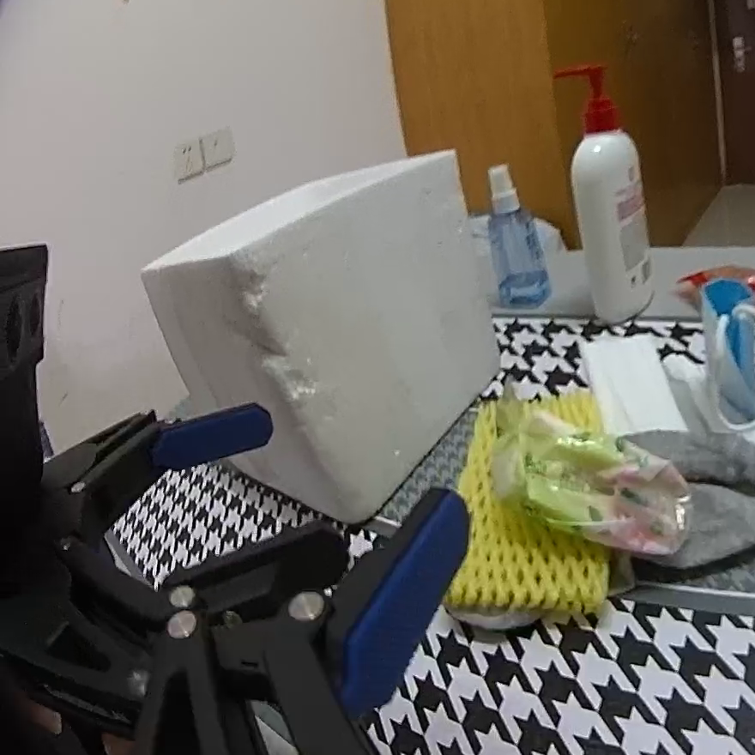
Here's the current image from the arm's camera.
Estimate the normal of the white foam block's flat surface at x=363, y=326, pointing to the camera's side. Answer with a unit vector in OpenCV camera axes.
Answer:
x=0.66, y=0.09, z=-0.74
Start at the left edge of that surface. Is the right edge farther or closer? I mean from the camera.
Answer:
farther
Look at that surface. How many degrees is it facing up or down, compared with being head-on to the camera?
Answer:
3° down
